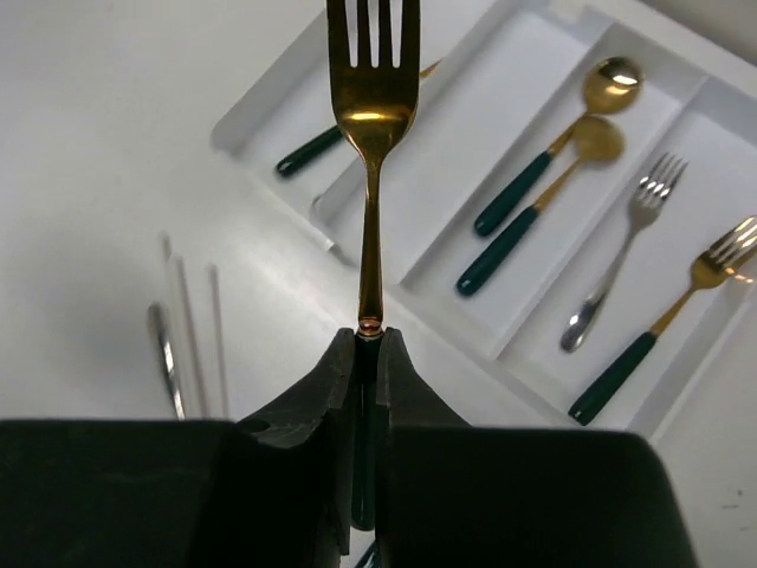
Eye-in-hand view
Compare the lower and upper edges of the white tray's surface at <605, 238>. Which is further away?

The upper edge.

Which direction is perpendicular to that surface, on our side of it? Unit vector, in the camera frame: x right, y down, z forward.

[-0.09, -0.22, -0.97]

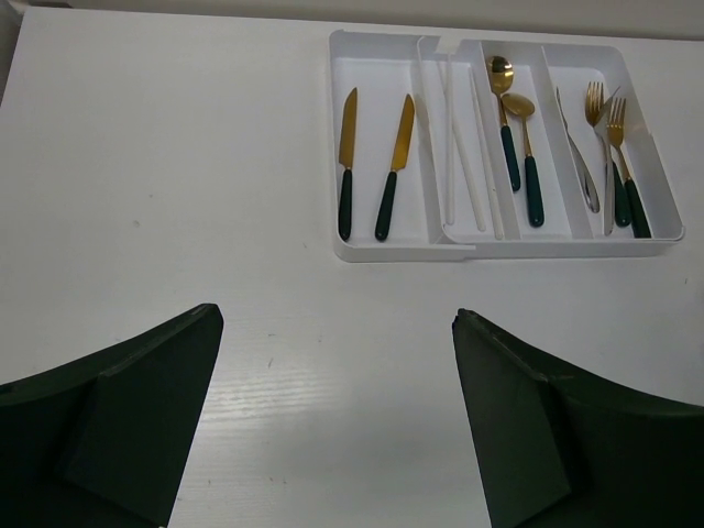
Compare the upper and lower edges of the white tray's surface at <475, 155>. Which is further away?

The upper edge.

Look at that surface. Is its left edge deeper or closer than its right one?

Closer.

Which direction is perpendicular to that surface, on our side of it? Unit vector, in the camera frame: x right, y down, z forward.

[0.08, -0.34, -0.94]

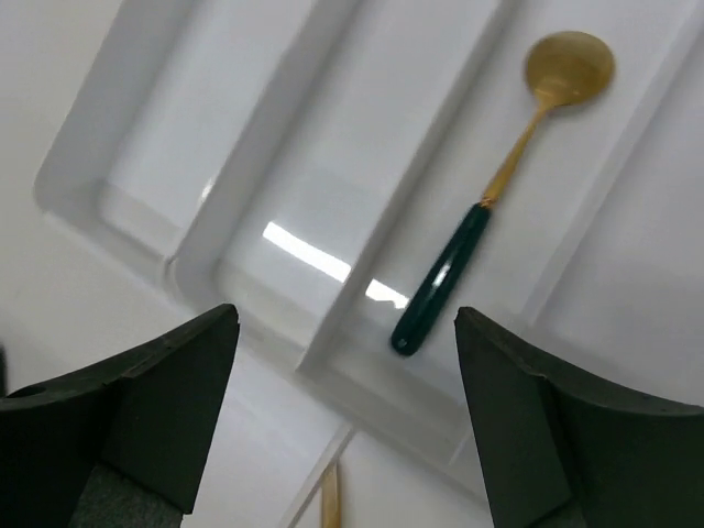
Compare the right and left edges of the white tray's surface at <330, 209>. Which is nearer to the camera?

The right edge.

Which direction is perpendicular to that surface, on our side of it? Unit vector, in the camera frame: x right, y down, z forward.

[-0.28, -0.07, -0.96]

